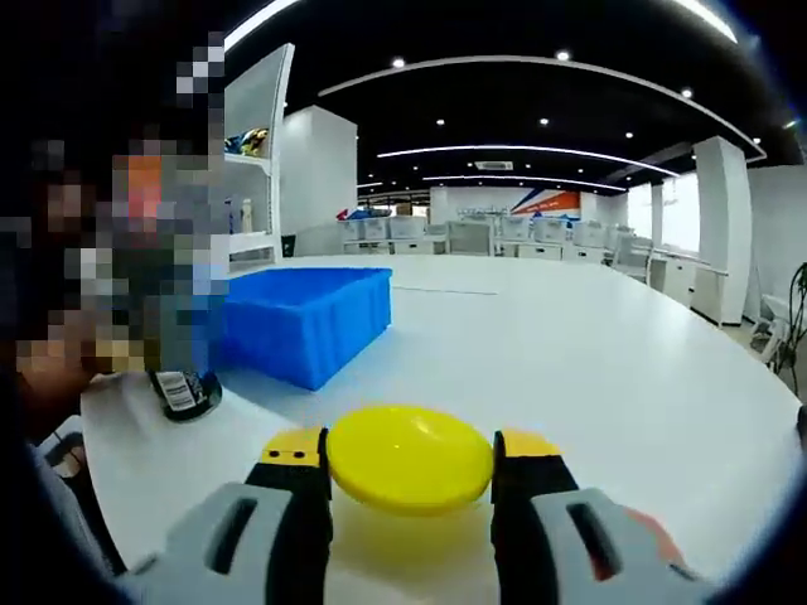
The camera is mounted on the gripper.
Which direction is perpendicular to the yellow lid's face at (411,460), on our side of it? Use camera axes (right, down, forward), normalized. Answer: (0.06, -0.97, -0.23)
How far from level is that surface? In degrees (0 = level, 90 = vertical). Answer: 6°
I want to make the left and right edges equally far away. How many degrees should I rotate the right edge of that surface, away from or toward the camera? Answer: turn it 5° toward the camera
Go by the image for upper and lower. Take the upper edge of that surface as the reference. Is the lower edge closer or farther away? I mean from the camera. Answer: closer
